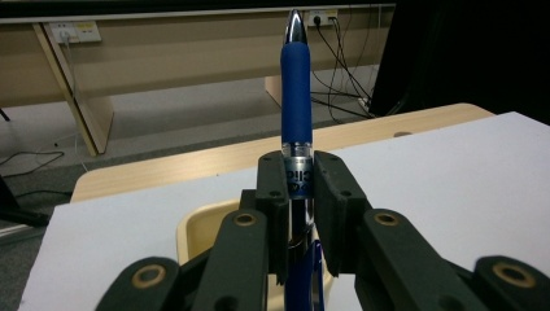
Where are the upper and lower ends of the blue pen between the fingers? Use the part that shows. column 293, row 10 and column 304, row 310
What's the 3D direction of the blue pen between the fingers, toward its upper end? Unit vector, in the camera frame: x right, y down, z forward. [-0.03, -0.99, 0.12]
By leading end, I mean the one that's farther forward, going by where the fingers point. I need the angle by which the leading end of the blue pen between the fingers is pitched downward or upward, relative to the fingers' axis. 65° up
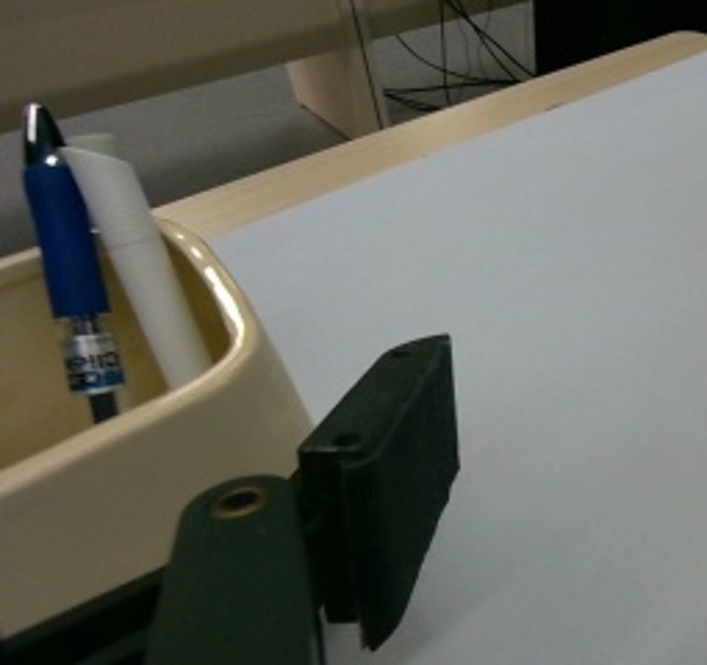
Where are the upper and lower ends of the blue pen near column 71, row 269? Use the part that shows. column 32, row 103 and column 105, row 419
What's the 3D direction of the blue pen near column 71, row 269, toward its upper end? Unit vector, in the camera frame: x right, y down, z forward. [-0.18, -0.98, 0.01]
